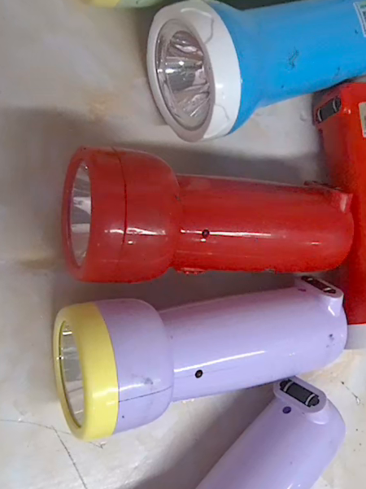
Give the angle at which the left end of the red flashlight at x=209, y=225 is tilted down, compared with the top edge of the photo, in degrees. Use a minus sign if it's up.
-4
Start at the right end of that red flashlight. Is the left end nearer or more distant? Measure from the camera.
nearer
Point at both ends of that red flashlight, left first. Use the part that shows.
x=61, y=214 and x=352, y=236
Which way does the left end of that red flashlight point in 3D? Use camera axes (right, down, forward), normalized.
(-0.87, -0.04, -0.49)
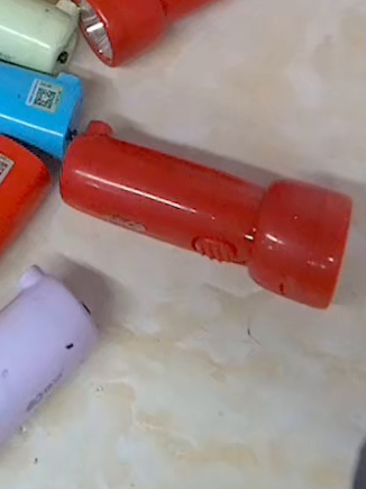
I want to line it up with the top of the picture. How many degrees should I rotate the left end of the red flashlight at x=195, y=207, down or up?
turn it 20° down
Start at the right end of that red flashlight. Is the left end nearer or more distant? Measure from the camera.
more distant
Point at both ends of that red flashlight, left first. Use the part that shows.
x=64, y=159 and x=343, y=261
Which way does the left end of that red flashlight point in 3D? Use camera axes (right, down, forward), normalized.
(-0.93, -0.32, 0.17)
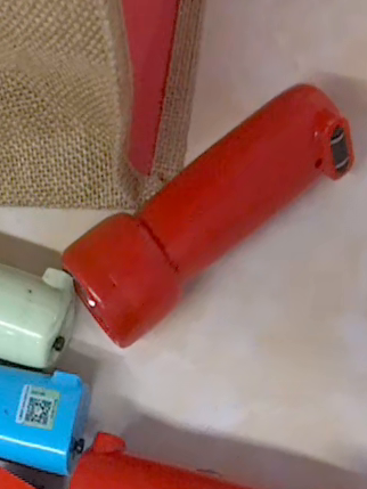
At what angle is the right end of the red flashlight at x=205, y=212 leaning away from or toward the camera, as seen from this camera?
18° away from the camera
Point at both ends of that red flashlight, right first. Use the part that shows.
x=334, y=101 and x=88, y=312
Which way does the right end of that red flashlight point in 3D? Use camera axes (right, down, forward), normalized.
(0.76, -0.60, 0.26)
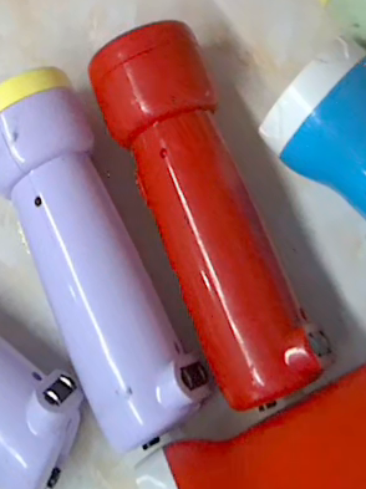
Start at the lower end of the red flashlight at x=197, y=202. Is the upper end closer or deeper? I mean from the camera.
deeper
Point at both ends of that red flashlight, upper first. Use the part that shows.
x=126, y=34 and x=281, y=399
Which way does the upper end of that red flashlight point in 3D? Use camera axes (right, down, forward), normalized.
(-0.39, -0.91, 0.13)
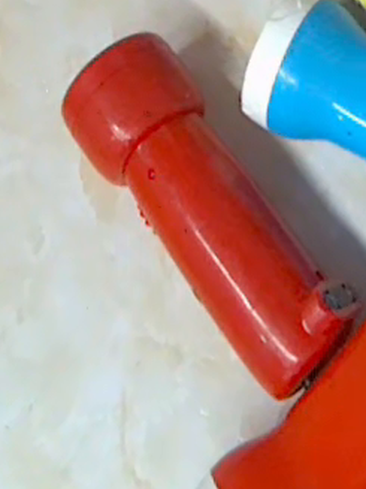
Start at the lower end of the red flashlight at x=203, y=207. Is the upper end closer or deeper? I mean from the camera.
deeper
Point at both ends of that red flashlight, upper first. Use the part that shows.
x=98, y=54 and x=315, y=370
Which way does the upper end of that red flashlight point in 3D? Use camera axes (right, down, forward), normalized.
(-0.58, -0.77, 0.27)
